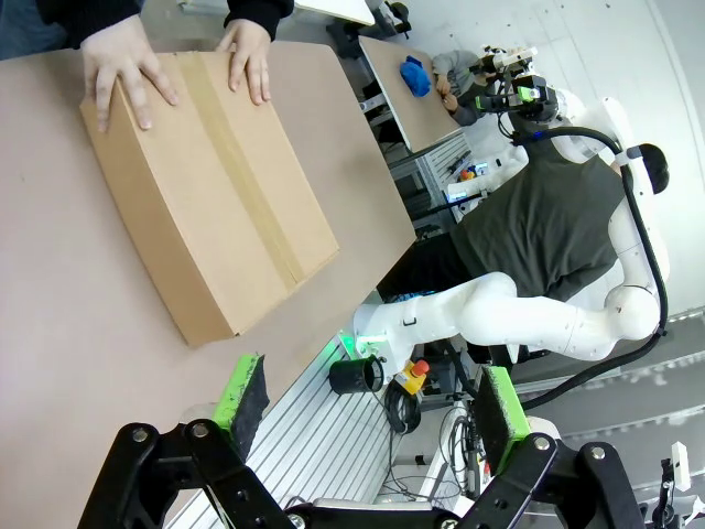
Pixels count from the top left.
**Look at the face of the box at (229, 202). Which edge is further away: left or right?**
The right edge

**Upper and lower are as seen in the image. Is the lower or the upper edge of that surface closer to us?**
The lower edge

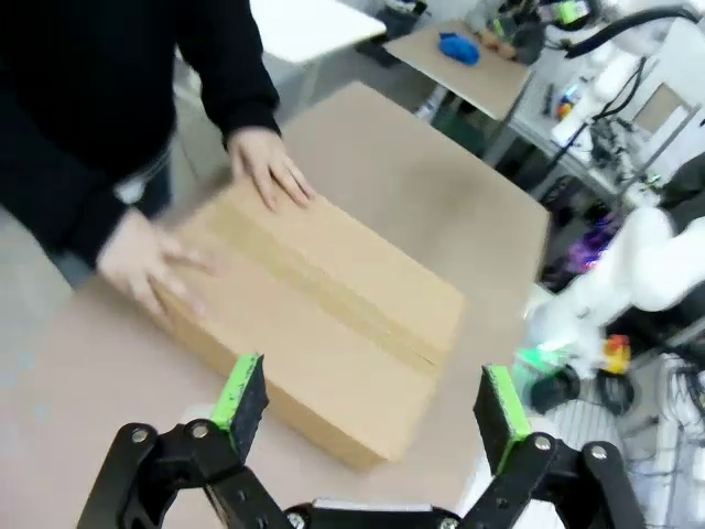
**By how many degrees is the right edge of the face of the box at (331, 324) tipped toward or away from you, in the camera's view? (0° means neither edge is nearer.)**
16 degrees away from me

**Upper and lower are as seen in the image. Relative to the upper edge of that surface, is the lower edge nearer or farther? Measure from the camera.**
Nearer

